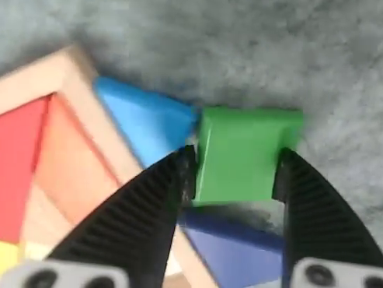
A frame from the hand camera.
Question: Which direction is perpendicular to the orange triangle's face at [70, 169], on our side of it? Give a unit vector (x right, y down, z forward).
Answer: [-0.11, 0.54, -0.83]

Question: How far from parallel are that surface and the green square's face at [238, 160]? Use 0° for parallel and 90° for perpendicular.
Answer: 11°.

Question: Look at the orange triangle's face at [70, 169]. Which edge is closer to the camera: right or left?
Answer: Right.

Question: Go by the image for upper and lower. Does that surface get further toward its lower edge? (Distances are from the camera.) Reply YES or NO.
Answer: YES

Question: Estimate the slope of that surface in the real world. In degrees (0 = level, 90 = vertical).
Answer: 1°.

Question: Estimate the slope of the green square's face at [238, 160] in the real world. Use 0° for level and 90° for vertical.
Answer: 11°.

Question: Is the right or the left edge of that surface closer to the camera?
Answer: Left.

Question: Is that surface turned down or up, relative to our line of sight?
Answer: Down.

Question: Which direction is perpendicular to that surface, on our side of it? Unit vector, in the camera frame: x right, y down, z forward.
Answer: [0.09, 0.56, -0.82]

